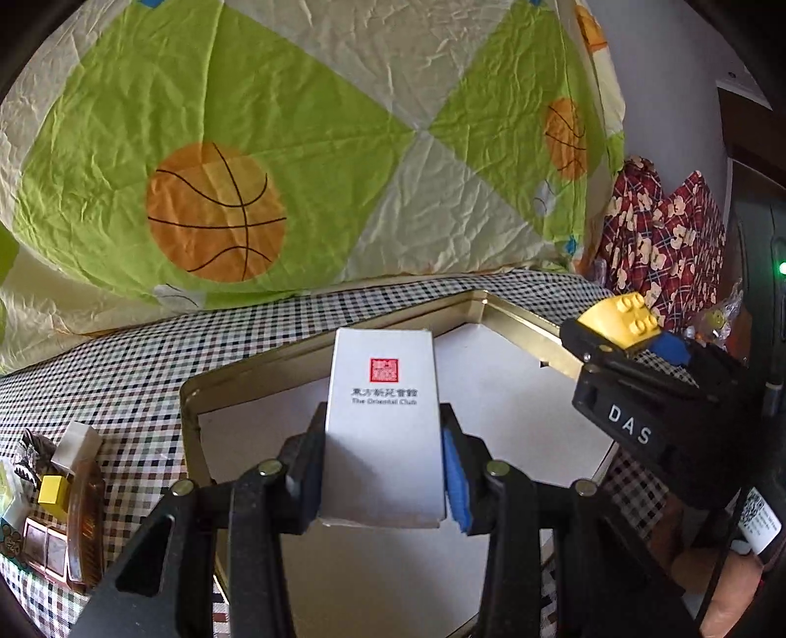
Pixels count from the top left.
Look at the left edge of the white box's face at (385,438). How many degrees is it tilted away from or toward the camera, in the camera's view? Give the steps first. Normal (right, down, forward): x=0.05, y=-0.62, z=-0.79
Result: Toward the camera by 2 degrees
